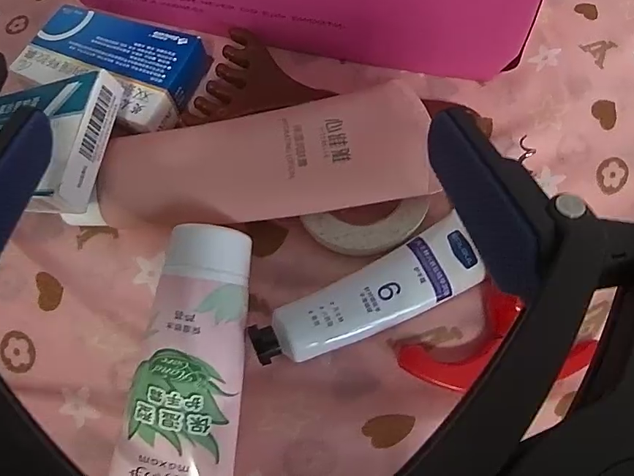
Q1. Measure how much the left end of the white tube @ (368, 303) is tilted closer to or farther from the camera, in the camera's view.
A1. Closer to the camera by 18°

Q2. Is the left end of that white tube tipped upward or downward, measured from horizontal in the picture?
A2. Downward

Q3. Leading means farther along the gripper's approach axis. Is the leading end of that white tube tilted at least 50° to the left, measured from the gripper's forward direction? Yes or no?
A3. No

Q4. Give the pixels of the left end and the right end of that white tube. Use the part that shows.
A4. (254, 349) and (474, 242)

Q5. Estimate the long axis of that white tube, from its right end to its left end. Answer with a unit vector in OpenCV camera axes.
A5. [-0.89, 0.37, -0.26]

